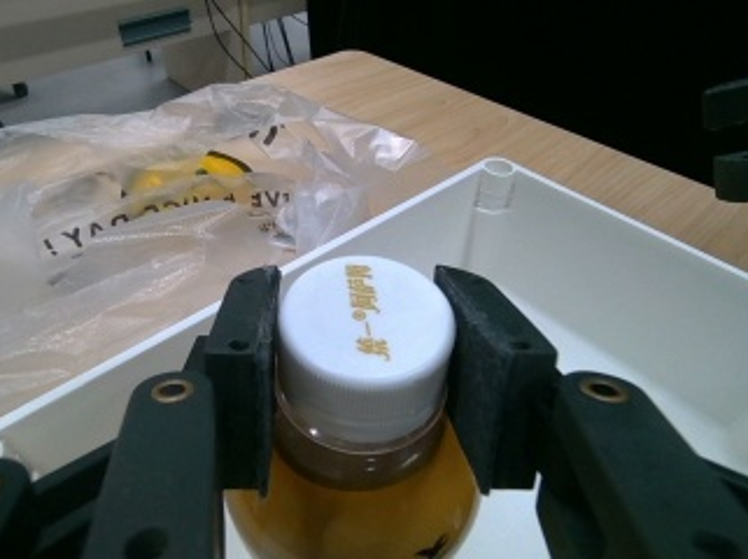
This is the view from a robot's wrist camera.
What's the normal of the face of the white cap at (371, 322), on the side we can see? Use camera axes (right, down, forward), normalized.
(0.12, -0.78, -0.62)
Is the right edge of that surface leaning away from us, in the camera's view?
yes
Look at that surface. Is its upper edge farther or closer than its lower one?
farther
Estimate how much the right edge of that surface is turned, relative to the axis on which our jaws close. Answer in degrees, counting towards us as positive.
-2
